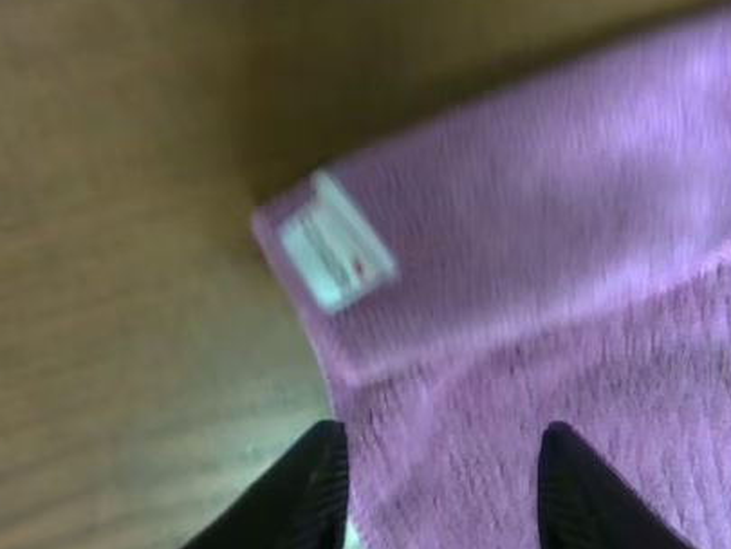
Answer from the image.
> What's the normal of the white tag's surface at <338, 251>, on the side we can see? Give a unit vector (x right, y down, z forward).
x=0.06, y=0.11, z=-0.99
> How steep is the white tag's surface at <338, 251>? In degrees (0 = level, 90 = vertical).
4 deg
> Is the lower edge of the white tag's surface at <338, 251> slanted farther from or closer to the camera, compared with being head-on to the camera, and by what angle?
4 deg farther
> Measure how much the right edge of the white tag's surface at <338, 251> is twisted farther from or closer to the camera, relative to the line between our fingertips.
10 deg farther
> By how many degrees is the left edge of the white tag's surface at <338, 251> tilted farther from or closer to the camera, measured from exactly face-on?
1 deg closer
